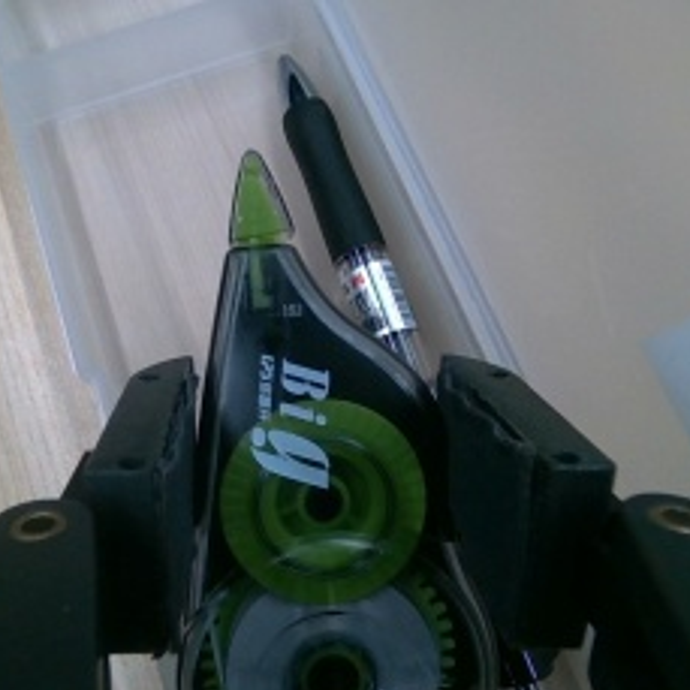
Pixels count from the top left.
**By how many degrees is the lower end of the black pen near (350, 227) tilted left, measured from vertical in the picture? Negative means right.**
-23

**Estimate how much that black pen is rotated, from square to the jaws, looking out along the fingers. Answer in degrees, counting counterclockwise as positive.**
22

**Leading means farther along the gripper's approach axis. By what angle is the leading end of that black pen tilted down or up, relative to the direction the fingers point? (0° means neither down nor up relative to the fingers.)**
Up by 54 degrees

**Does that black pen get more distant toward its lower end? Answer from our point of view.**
No

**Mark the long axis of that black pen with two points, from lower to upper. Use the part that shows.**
(416, 386) and (279, 58)

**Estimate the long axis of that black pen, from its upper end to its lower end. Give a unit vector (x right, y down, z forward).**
(0.35, 0.90, -0.27)

